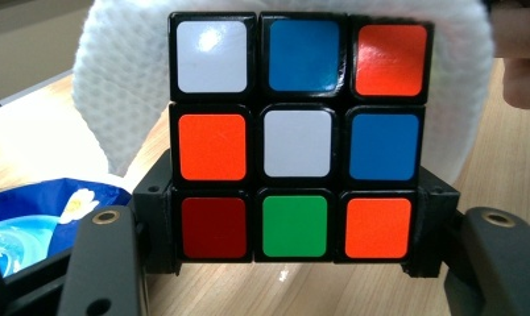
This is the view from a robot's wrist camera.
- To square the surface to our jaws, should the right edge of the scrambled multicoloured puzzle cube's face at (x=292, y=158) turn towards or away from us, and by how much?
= turn it 3° away from us
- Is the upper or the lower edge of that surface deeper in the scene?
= the lower edge
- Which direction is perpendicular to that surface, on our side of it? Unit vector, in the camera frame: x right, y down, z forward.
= x=0.00, y=0.20, z=-0.98
